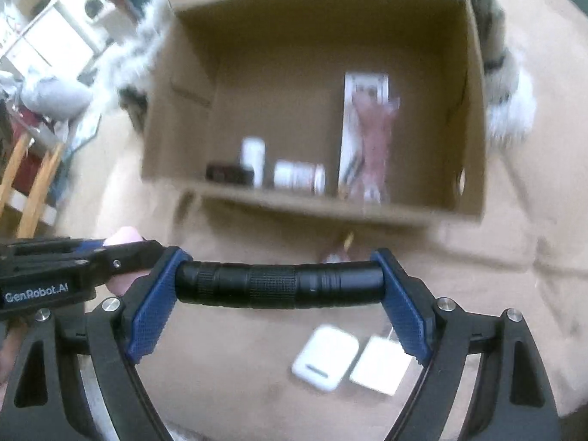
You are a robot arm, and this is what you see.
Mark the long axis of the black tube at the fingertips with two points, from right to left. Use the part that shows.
x=383, y=282 and x=175, y=281
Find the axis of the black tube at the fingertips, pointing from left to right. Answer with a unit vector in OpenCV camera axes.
[1.00, 0.00, 0.04]
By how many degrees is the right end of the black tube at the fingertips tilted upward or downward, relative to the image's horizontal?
0°
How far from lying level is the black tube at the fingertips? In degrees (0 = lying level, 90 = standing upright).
14°
